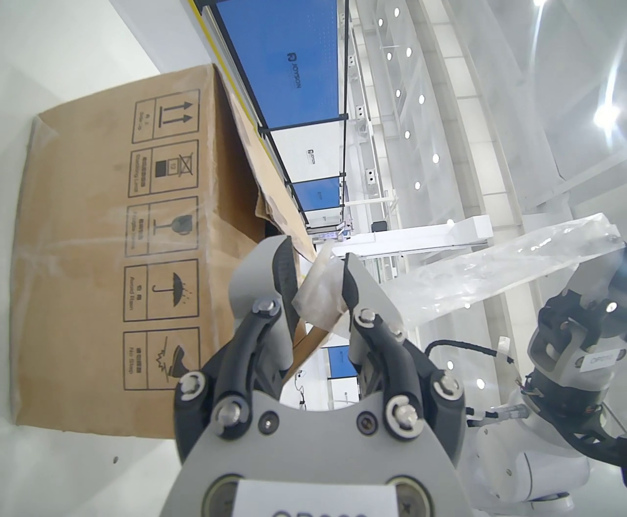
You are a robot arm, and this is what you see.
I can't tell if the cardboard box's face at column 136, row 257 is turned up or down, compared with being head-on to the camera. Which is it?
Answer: up
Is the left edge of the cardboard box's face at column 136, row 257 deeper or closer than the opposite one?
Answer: deeper
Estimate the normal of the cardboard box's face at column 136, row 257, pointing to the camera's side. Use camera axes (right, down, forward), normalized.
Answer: (-0.10, -0.13, -0.99)
